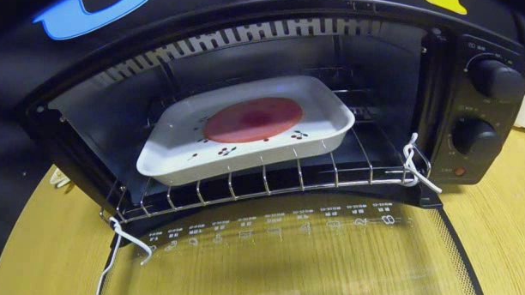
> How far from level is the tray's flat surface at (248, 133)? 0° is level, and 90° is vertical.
1 deg.
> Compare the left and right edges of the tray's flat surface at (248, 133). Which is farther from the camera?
Left.
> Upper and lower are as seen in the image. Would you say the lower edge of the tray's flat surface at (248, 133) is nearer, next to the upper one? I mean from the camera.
Yes.
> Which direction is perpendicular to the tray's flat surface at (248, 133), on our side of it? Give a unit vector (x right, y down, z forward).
x=-0.22, y=-0.78, z=-0.59
